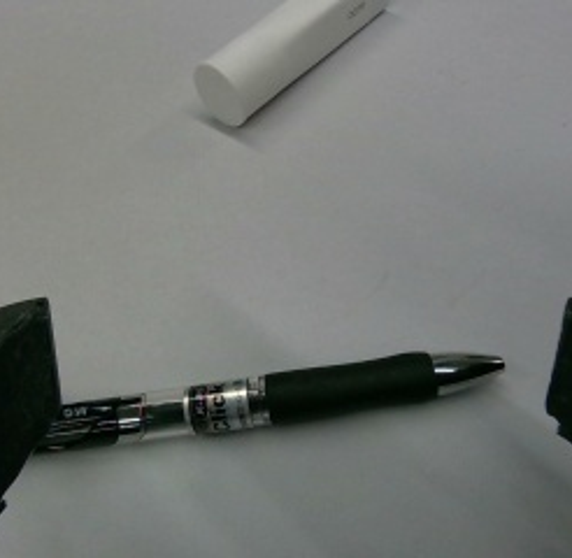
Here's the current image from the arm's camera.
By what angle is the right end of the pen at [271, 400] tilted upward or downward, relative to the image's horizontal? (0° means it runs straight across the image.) 9 degrees upward
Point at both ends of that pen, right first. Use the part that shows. [503, 363] and [37, 436]
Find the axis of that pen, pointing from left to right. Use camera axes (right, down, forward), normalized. [0.98, -0.18, -0.03]
